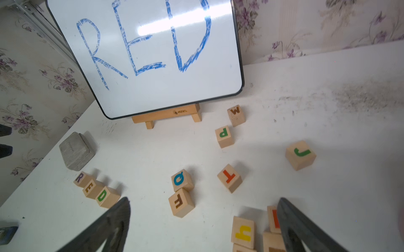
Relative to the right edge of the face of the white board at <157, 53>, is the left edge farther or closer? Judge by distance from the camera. farther
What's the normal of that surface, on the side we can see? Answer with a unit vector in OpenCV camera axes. [-0.23, 0.48, -0.85]
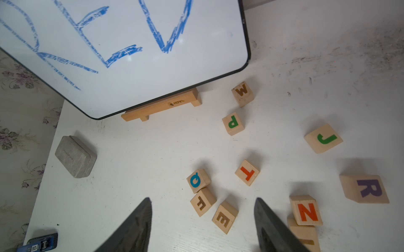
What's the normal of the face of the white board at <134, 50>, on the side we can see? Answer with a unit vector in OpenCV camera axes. [-0.06, 0.77, -0.63]
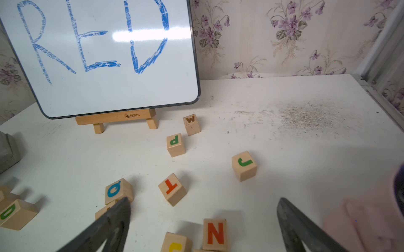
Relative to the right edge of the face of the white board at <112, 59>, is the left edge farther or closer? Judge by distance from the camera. farther
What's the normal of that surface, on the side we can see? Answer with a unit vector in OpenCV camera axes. [-0.13, 0.37, -0.92]
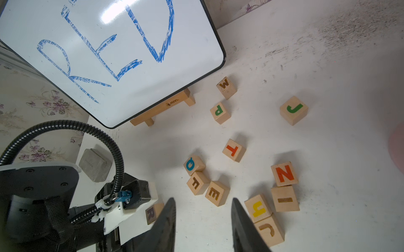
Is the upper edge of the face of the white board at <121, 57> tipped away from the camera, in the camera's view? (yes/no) no
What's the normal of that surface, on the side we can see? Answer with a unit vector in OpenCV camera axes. [-0.07, 0.68, -0.73]
